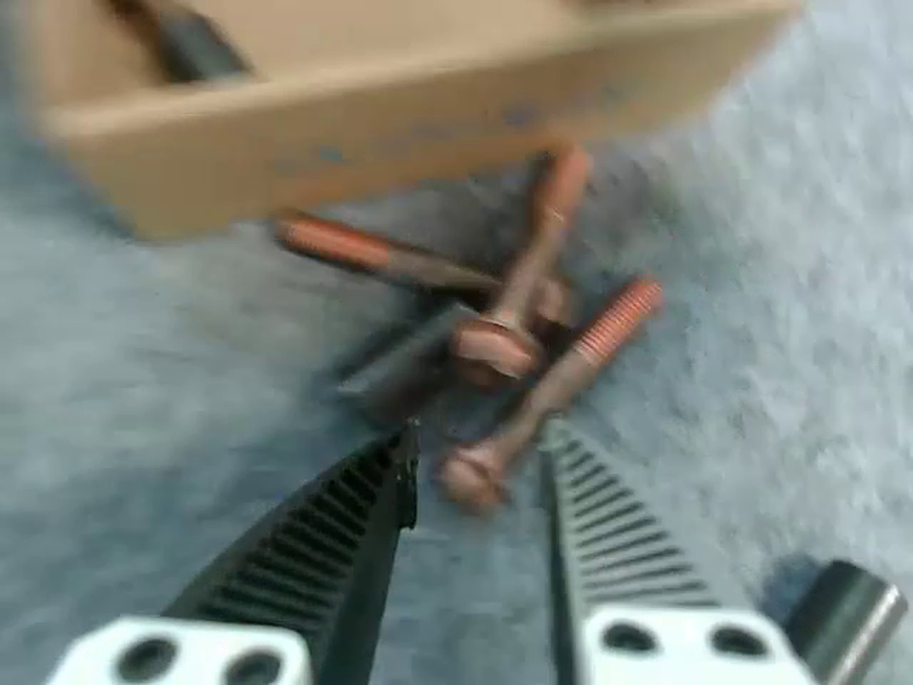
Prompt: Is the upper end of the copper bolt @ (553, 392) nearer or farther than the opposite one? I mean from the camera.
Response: Farther

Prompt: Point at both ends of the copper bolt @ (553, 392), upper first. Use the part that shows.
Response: (657, 282) and (453, 500)

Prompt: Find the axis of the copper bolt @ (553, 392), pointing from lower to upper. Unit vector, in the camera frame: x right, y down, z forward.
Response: [0.68, -0.64, 0.35]

